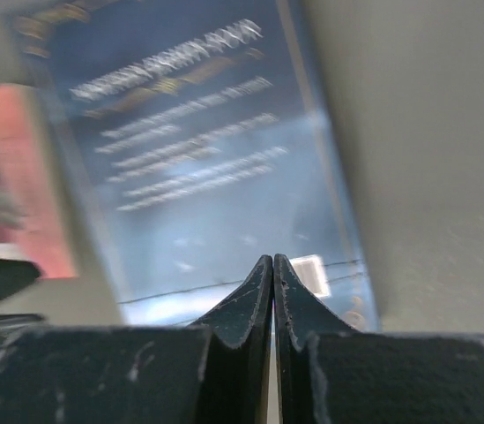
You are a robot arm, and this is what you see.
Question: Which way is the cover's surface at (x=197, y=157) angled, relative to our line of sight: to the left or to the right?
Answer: Left

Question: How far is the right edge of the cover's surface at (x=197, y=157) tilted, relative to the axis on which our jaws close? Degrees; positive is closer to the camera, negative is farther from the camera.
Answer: 12

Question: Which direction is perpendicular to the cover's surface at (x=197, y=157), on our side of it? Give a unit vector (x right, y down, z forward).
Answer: [-0.30, 0.22, -0.93]

